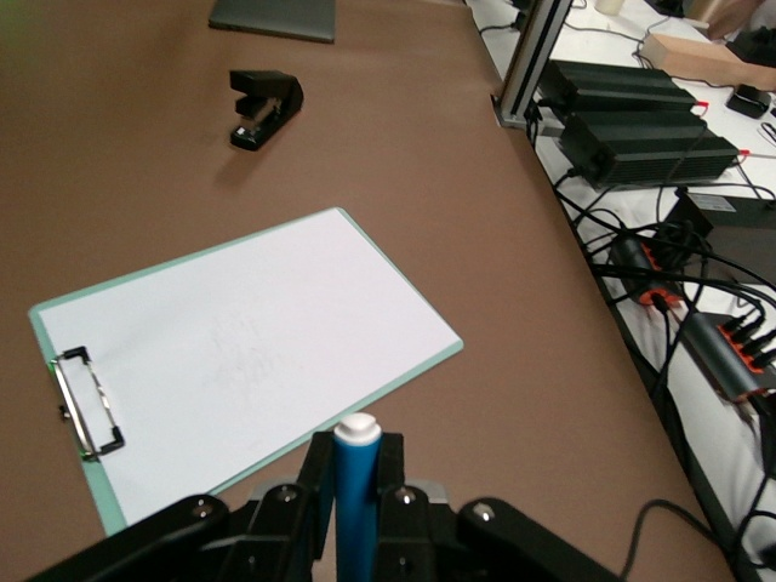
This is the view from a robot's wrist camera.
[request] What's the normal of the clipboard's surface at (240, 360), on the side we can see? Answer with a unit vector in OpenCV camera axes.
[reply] (0.17, -0.65, -0.74)
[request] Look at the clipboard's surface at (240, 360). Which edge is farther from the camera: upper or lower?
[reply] upper
